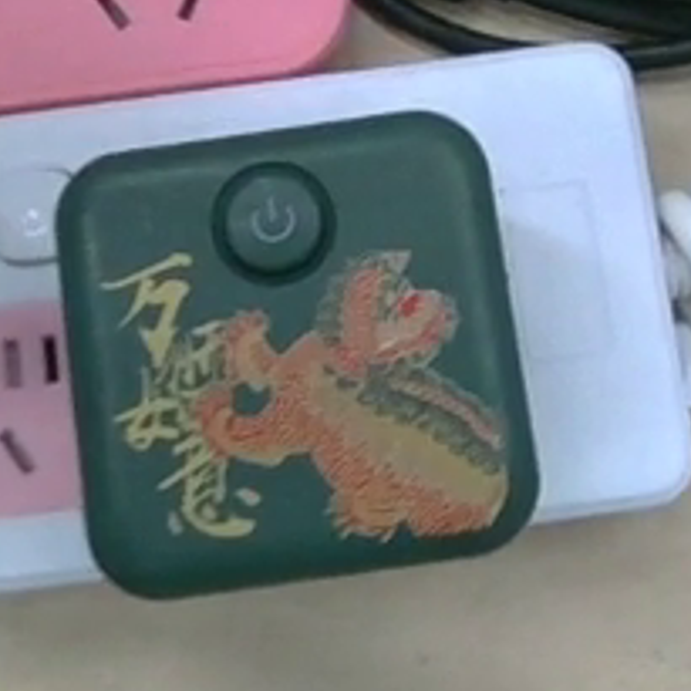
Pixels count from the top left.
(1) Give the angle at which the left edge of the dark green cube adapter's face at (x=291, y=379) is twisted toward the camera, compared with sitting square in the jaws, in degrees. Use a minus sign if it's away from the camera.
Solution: -1
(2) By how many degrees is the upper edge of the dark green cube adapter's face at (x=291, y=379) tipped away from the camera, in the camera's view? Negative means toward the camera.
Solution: 3
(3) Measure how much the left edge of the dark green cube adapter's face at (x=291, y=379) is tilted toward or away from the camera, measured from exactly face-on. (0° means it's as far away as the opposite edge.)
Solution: 3° away from the camera
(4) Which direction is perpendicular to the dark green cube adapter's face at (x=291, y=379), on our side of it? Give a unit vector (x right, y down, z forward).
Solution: [-0.01, -0.08, -1.00]
